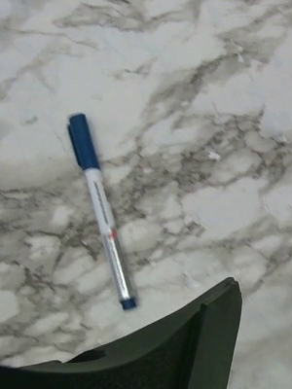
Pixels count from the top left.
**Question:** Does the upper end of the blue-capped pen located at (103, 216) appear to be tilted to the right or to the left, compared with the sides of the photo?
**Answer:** To the left.

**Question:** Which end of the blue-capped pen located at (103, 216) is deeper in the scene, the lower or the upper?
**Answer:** The upper end.

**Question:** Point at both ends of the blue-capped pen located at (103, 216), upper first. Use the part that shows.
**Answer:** (75, 114) and (130, 309)

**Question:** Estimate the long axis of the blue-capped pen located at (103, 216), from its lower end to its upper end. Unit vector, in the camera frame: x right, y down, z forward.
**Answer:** x=-0.23, y=-0.92, z=0.31

